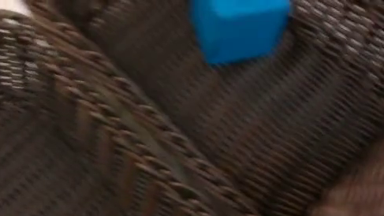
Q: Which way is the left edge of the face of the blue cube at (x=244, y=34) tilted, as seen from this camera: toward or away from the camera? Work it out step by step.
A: Normal (right, down, forward): x=0.24, y=0.84, z=-0.49
Result: toward the camera
